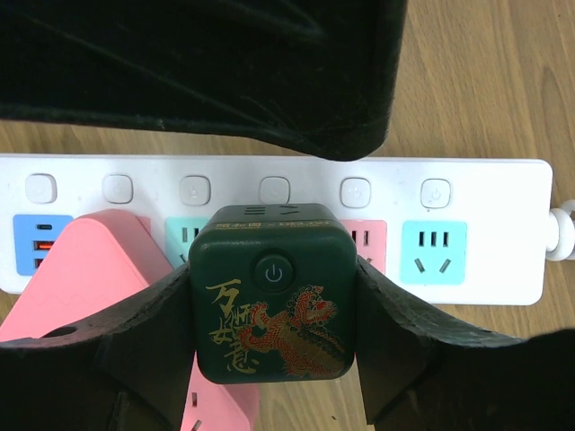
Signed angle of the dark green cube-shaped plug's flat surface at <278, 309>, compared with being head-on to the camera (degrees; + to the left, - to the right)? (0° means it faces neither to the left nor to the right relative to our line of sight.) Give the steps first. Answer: Normal (right, down, forward): (0.03, 0.17, -0.99)
Result: -1
